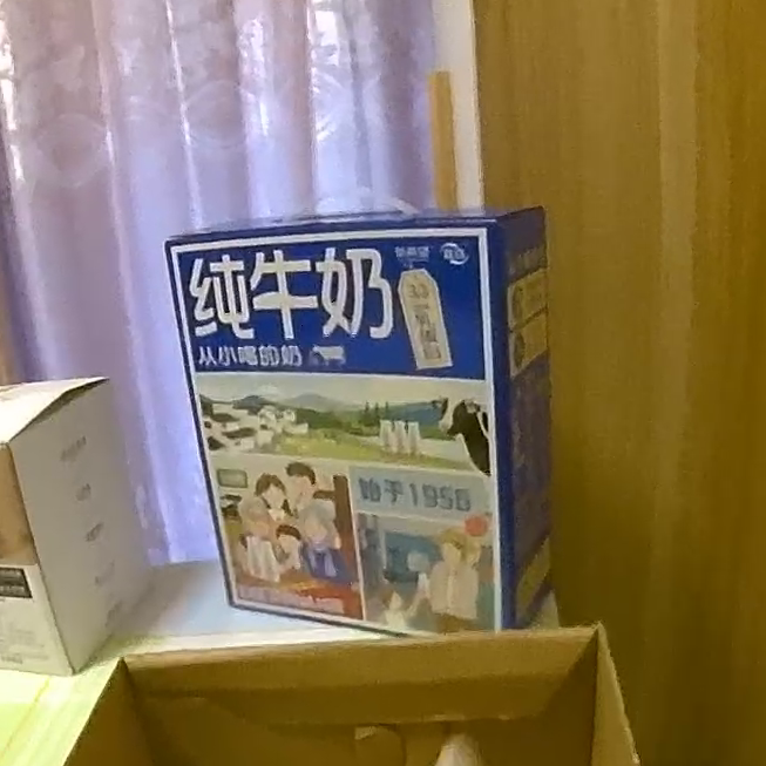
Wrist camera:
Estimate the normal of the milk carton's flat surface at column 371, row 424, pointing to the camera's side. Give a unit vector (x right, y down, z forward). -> x=-0.43, y=0.29, z=-0.86
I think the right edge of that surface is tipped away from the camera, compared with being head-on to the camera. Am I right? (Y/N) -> N
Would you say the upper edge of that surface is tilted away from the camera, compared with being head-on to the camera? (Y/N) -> N
